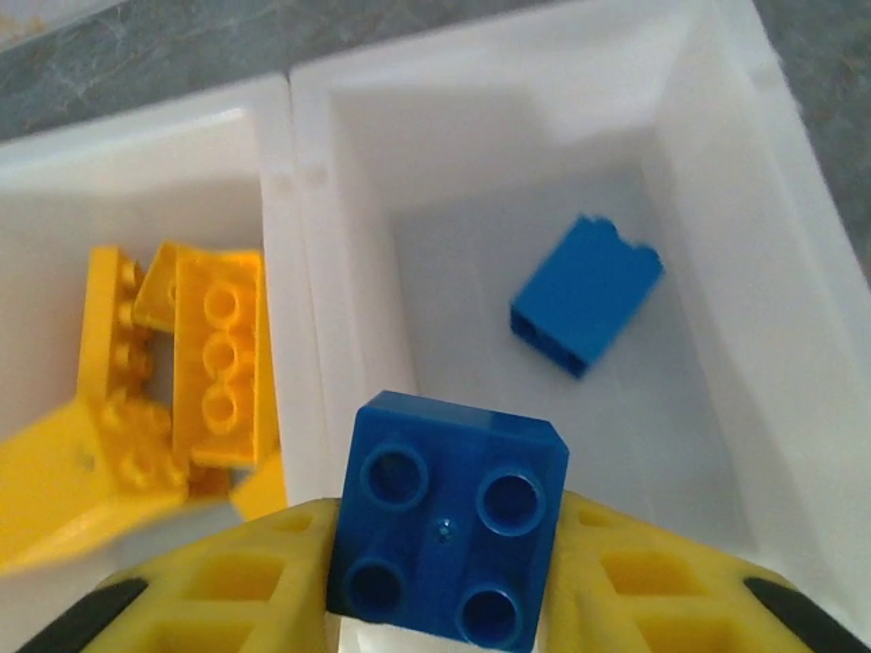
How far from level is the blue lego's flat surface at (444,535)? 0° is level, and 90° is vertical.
11°.
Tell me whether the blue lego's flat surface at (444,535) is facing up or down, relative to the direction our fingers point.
Up.
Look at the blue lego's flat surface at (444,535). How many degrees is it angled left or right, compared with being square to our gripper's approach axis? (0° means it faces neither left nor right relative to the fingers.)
Left by 8°.
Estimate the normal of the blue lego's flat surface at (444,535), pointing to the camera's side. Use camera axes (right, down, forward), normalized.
(-0.13, -0.07, -0.99)
